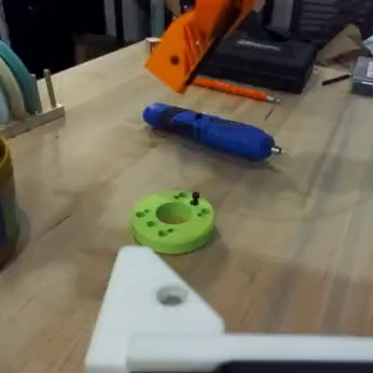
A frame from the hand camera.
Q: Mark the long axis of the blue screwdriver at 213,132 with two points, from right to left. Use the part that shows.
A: 281,153 and 144,109
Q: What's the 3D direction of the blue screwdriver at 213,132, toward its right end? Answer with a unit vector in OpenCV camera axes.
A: (0.82, 0.33, -0.46)
